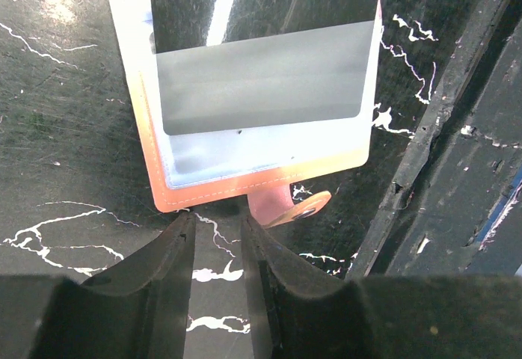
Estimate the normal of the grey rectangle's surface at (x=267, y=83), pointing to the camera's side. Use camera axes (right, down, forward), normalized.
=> x=0.37, y=0.36, z=-0.86
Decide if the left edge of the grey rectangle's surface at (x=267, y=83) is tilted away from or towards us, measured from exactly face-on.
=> Towards us.
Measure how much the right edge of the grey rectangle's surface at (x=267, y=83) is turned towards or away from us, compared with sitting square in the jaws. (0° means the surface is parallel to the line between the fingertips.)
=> Away from us by 15 degrees.
